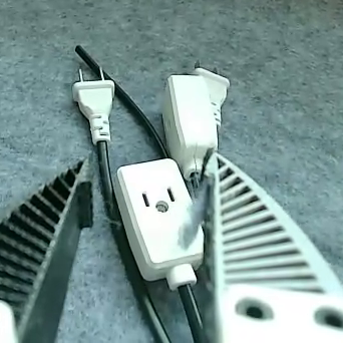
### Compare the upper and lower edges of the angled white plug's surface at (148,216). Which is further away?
upper

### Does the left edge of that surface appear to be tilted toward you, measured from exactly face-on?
yes

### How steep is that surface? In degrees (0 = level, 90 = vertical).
3°

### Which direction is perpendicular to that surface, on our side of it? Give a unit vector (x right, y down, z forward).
(0.17, -0.61, -0.78)

